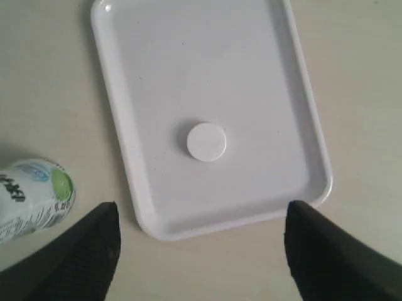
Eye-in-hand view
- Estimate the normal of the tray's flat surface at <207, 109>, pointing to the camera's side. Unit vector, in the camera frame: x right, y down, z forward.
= (0.00, 0.01, -1.00)
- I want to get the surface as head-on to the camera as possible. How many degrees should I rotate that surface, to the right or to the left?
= Turn it 1° to the left
